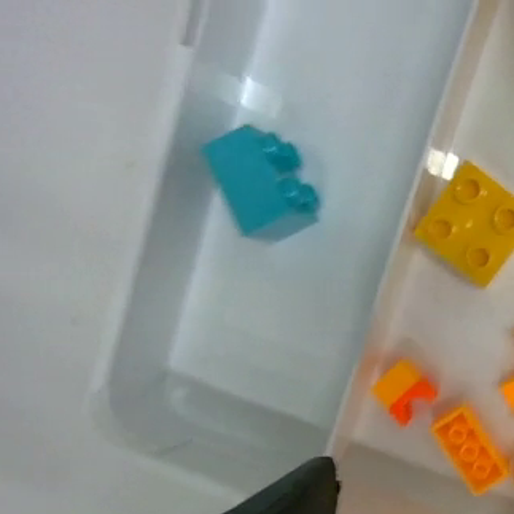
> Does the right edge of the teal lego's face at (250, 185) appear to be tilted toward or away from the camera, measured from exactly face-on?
Toward the camera.
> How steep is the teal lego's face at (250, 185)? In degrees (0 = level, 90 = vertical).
4 degrees.
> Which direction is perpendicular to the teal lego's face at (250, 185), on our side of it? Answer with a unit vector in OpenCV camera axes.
[-0.36, 0.00, -0.93]
